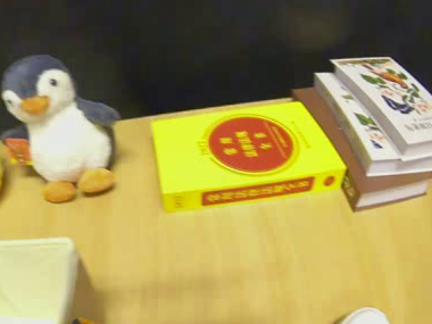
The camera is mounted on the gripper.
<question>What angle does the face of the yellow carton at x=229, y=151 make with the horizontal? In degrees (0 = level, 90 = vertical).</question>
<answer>2 degrees.</answer>
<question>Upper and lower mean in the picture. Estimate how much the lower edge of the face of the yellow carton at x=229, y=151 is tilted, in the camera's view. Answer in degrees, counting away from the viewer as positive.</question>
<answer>-51</answer>
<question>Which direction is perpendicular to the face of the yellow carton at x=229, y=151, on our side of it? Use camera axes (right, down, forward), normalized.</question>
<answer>(0.01, -0.75, -0.66)</answer>
